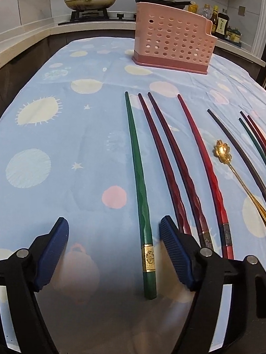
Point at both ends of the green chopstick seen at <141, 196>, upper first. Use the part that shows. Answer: <126, 91> and <150, 299>
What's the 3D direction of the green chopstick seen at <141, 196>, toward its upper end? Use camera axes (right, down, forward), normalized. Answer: (-0.09, -0.83, 0.54)
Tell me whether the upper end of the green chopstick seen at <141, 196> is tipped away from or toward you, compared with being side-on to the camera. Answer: Away.
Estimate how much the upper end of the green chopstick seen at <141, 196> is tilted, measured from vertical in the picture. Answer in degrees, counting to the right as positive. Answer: -7
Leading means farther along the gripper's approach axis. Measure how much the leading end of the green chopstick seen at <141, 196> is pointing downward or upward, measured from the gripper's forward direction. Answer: 40° up.
